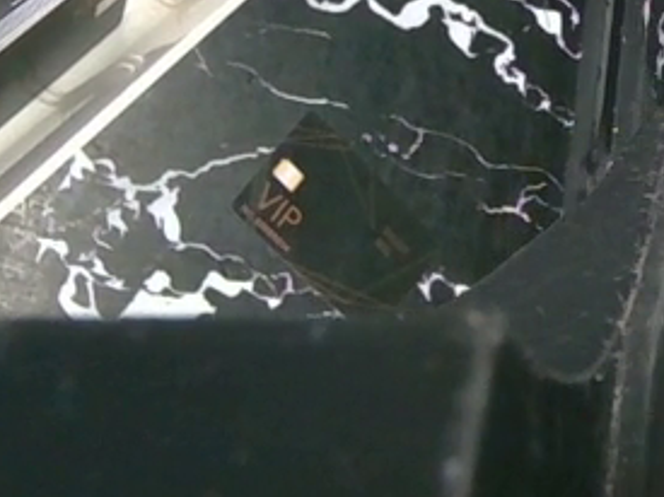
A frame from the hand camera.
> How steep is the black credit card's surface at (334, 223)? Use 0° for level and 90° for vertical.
0°
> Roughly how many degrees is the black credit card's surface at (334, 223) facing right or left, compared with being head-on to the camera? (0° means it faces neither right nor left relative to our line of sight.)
34° right
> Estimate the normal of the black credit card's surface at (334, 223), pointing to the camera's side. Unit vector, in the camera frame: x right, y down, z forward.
[0.56, -0.09, -0.82]
